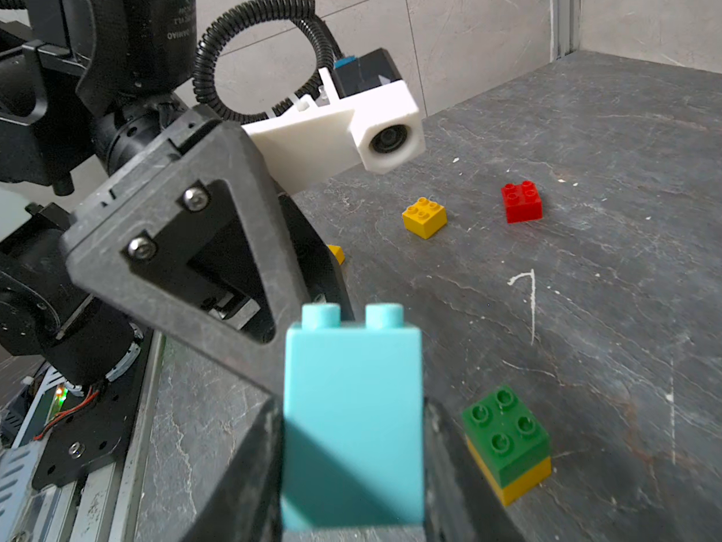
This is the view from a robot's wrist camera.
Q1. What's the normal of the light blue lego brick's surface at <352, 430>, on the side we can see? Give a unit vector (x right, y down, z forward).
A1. (0.02, -0.04, -1.00)

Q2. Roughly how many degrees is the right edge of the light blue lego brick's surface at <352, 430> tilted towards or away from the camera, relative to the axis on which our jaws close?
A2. 1° away

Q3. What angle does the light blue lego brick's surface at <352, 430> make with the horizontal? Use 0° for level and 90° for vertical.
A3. 48°

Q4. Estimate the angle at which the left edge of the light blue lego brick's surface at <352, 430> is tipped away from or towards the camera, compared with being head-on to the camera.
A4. 0°

